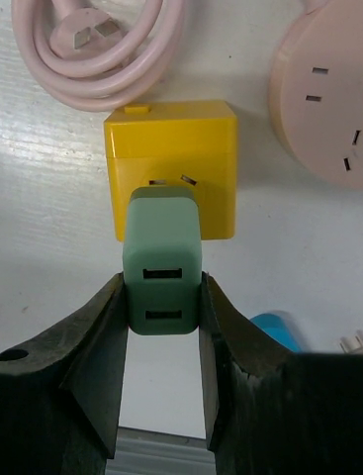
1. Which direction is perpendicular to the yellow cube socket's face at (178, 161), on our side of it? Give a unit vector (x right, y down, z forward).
(0.01, 0.44, -0.90)
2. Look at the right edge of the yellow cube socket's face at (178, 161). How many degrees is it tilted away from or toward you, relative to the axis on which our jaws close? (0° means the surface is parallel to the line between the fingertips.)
Away from me by 1 degree
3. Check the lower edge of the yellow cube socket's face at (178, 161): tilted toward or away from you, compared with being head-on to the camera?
Away from me
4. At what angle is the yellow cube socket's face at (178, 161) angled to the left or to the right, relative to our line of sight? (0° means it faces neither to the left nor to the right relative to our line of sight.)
0 degrees
